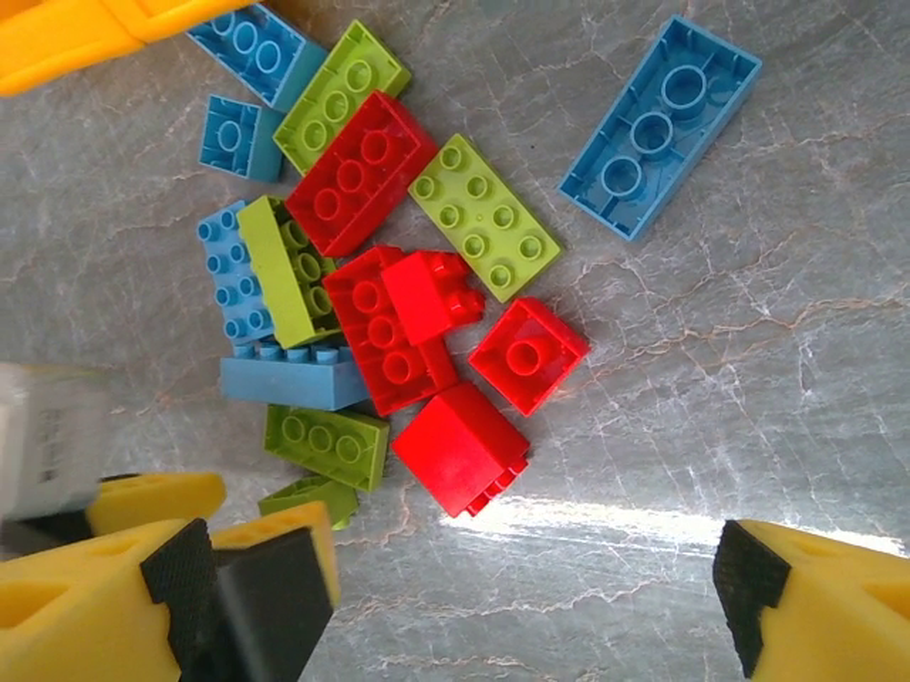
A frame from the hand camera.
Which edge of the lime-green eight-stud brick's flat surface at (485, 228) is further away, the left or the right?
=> the left edge
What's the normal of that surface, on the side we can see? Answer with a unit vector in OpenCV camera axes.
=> (-0.40, 0.09, -0.91)
